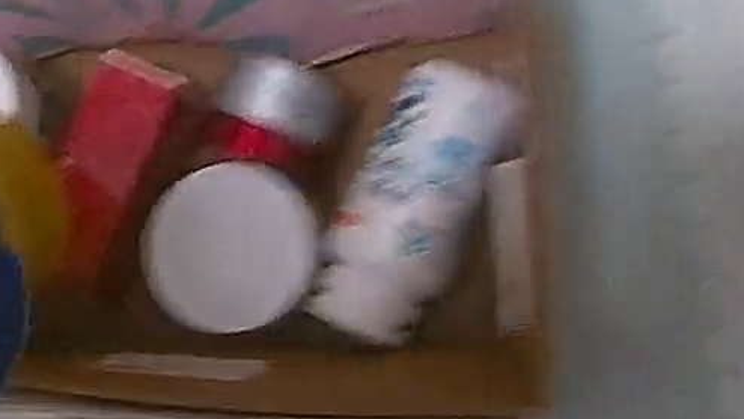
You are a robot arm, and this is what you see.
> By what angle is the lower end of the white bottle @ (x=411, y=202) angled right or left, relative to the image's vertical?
24° left
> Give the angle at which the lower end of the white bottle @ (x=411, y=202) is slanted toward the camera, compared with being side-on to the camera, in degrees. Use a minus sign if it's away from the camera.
-1
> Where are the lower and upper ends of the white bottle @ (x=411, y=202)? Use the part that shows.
(x=351, y=335) and (x=471, y=67)
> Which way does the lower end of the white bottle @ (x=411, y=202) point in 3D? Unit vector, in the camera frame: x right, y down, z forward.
[-0.41, 0.91, 0.05]
